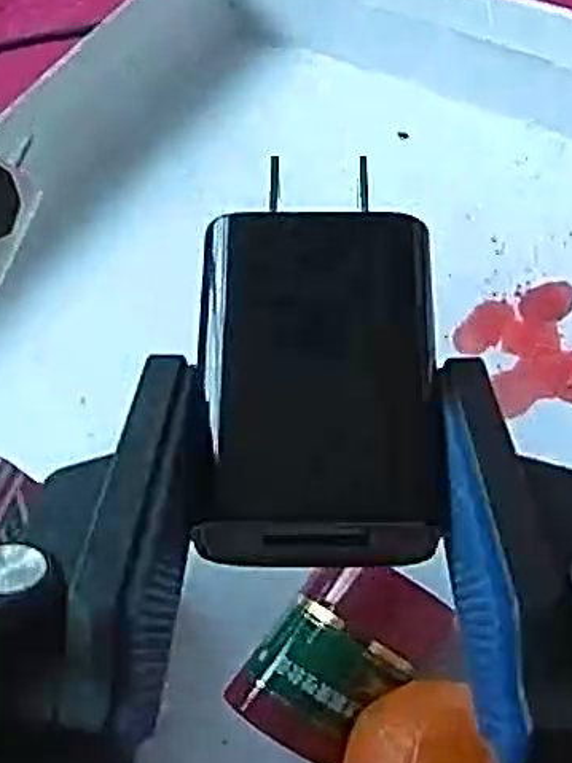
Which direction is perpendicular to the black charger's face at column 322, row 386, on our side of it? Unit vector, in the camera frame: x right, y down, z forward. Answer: (0.08, -0.35, -0.93)
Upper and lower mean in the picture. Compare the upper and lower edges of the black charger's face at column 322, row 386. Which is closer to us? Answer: lower
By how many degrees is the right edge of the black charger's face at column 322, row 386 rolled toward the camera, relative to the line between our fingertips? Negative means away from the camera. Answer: -6
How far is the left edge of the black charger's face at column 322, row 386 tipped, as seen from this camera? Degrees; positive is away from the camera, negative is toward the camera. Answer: -7
